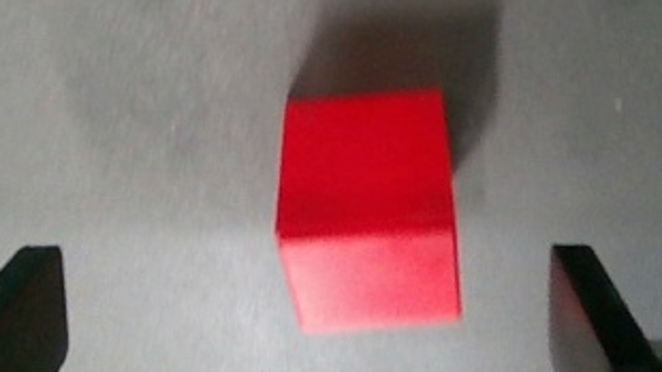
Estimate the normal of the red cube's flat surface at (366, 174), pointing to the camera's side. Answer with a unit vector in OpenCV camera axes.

x=-0.14, y=-0.56, z=-0.82

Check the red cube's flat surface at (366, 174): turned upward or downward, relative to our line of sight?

up

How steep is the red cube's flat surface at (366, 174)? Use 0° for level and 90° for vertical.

85°

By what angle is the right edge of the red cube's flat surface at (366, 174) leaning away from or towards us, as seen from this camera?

7° towards

